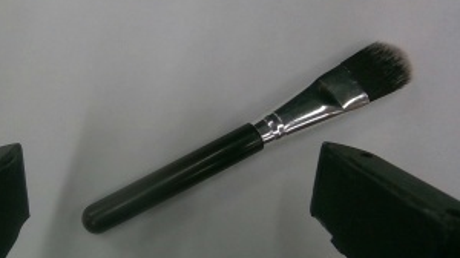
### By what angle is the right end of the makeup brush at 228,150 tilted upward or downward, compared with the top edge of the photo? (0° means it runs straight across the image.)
Up by 27°.

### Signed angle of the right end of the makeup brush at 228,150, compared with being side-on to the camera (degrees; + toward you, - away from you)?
-18

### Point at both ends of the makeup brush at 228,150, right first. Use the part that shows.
408,58 and 83,222

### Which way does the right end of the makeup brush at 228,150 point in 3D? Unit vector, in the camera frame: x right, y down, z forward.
(0.85, -0.44, 0.28)

